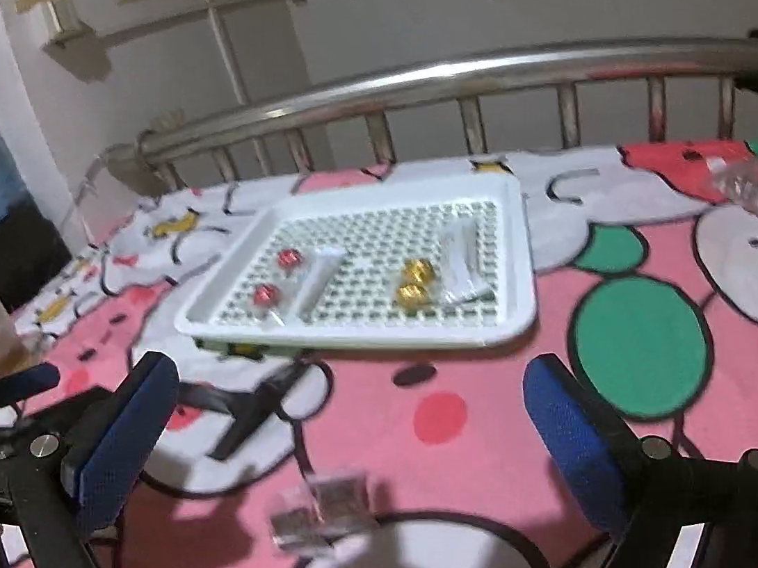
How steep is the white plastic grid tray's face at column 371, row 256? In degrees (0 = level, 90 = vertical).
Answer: 0 degrees.
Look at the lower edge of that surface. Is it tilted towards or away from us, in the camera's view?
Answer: Towards us.
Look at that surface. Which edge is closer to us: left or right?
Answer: The right edge.
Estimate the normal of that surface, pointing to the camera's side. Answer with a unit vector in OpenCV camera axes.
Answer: x=-0.23, y=-0.77, z=-0.60
